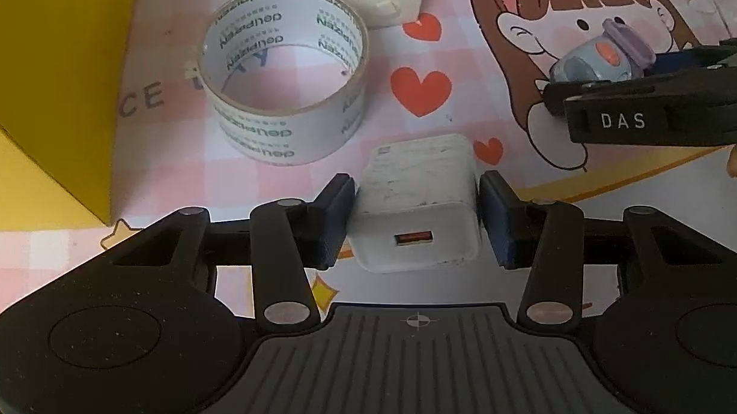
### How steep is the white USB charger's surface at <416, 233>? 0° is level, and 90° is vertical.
53 degrees.

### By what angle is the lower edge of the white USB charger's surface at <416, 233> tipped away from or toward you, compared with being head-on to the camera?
Away by 34 degrees.

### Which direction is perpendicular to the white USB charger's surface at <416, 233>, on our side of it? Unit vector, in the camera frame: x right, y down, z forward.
[-0.15, 0.50, -0.85]

